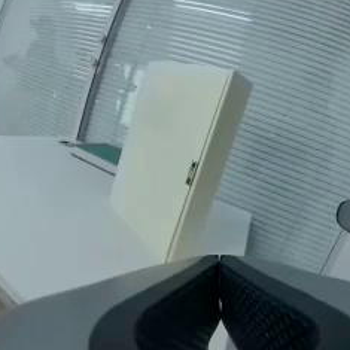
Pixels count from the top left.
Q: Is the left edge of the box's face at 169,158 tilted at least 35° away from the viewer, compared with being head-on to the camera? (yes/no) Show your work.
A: Normal (right, down, forward): [-0.74, -0.05, -0.67]
Result: yes
